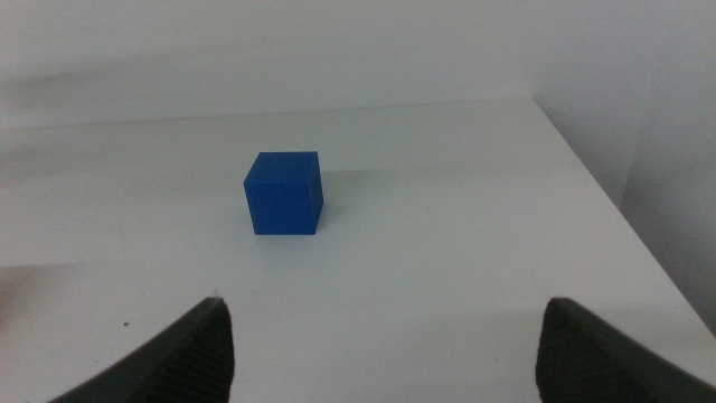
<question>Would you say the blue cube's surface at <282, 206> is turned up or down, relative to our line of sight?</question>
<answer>down</answer>
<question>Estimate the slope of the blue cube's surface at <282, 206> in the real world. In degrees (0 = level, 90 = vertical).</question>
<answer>85 deg</answer>
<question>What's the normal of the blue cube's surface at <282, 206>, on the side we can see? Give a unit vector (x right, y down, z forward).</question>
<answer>x=-0.05, y=0.61, z=-0.79</answer>
